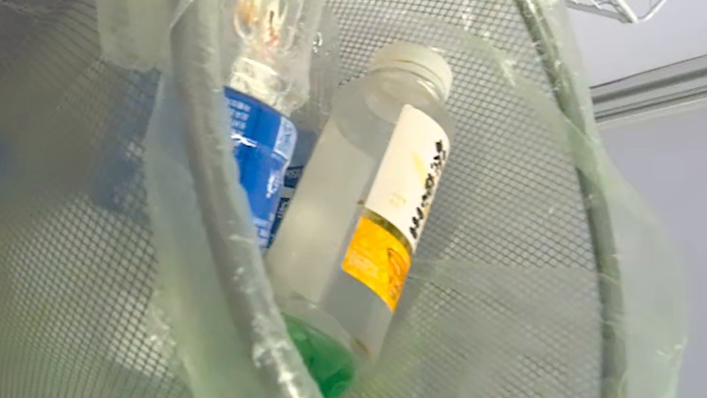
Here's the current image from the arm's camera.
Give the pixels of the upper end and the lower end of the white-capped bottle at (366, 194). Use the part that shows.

(413, 44) and (318, 345)

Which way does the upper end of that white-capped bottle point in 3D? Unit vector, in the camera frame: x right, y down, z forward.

(0.29, -0.82, 0.50)

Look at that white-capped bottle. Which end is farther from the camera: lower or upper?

The upper end

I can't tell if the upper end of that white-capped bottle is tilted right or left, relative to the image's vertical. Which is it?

Right

